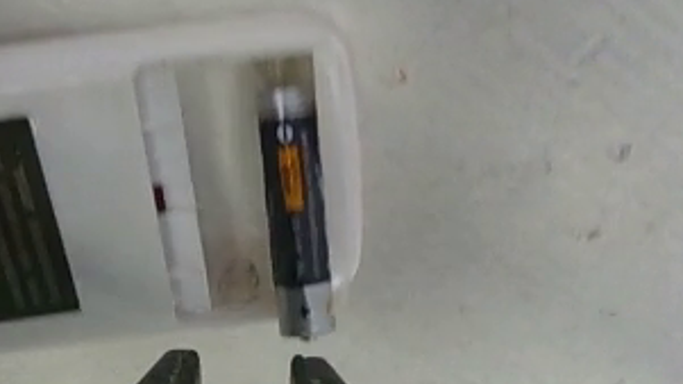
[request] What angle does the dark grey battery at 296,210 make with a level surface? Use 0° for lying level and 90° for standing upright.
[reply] 13°
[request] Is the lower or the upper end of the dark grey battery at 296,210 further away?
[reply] Lower
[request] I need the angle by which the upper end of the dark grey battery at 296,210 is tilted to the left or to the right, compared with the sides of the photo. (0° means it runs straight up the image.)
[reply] Left by 5°
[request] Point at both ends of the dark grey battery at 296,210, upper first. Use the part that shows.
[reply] 286,80 and 307,339
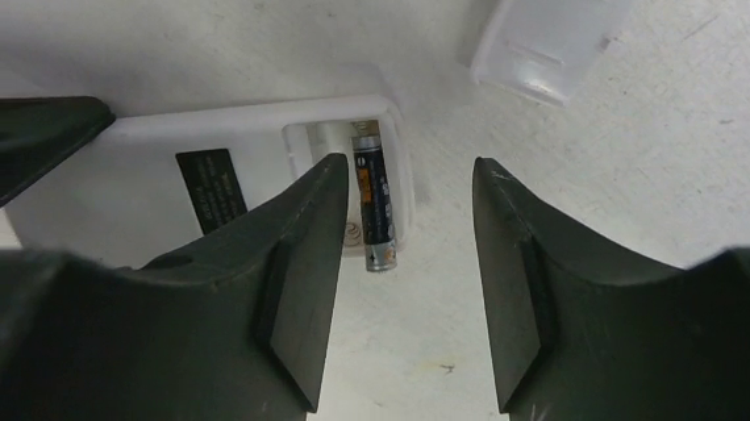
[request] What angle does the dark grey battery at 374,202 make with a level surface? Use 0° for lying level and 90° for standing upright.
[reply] 27°
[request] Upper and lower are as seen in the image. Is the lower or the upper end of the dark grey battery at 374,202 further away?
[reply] Lower
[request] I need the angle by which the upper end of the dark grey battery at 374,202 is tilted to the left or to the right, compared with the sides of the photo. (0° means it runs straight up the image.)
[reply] Left by 8°
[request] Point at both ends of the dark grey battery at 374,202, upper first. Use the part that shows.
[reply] 365,136 and 385,270
